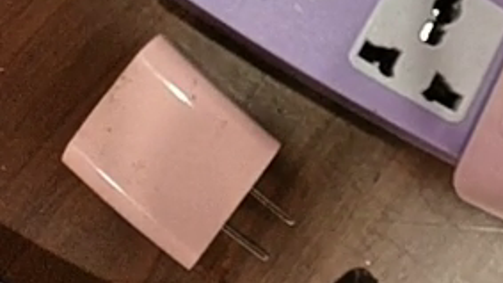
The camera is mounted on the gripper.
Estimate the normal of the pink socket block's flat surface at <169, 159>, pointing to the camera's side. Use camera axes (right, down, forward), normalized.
(0.01, 0.08, -1.00)
